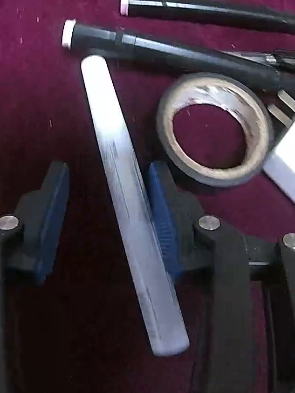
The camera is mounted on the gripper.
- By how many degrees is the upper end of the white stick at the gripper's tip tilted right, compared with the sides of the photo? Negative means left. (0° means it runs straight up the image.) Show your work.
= Ends: upper column 91, row 55; lower column 172, row 355
Result: -15
